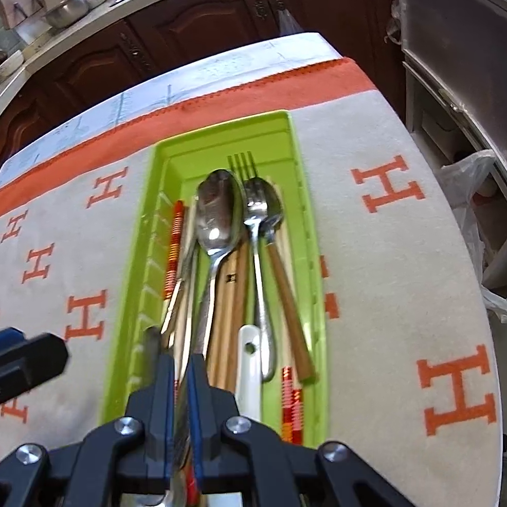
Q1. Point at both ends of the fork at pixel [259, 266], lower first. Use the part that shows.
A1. [265, 381] and [246, 152]

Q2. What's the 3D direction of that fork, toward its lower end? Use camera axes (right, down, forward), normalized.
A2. x=0.07, y=0.91, z=-0.40

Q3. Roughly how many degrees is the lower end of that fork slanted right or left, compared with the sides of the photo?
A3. Right by 5°.

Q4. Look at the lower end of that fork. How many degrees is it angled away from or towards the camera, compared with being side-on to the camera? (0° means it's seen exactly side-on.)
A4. Towards by 24°.

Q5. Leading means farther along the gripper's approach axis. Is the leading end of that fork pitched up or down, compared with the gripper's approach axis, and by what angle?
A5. Up by 56°.

